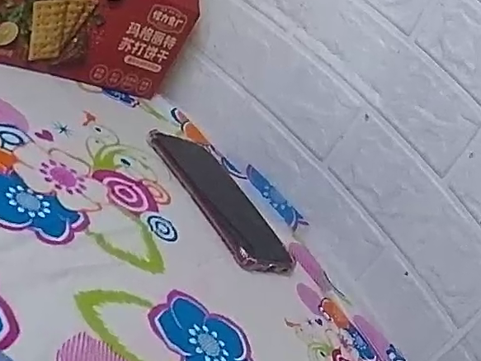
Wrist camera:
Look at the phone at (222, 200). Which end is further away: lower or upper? Upper
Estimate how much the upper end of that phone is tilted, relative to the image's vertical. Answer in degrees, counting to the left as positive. 39
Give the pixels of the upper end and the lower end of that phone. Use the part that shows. (158, 125) and (281, 278)
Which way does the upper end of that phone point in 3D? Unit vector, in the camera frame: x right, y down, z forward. x=-0.58, y=-0.65, z=0.50
